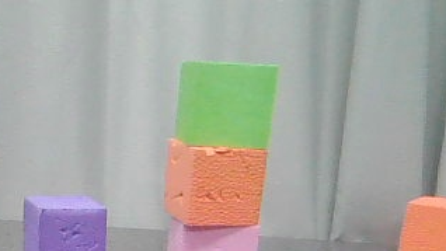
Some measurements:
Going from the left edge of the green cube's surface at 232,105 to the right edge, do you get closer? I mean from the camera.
No
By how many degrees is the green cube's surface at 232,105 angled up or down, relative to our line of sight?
Down by 5 degrees
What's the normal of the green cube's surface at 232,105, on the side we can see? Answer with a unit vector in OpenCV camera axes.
x=0.20, y=0.12, z=-0.97
